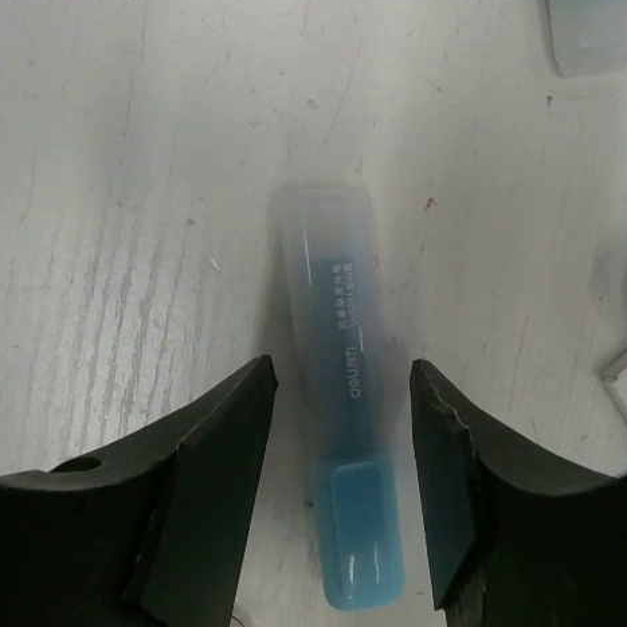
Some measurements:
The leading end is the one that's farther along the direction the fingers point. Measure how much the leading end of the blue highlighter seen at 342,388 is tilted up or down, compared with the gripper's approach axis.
39° up
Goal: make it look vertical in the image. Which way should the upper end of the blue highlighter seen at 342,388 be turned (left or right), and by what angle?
turn it 6° right
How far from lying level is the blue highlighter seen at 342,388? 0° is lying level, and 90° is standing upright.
6°
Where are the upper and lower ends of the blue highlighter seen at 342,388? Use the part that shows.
322,189 and 364,609
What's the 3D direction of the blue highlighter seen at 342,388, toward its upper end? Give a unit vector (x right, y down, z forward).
[-0.10, -1.00, 0.01]
